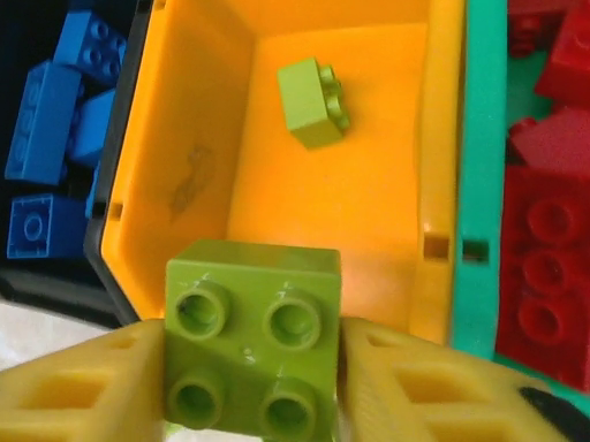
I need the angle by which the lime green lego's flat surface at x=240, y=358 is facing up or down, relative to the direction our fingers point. up by 23 degrees
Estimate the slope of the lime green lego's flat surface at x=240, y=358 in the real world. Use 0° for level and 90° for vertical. 24 degrees
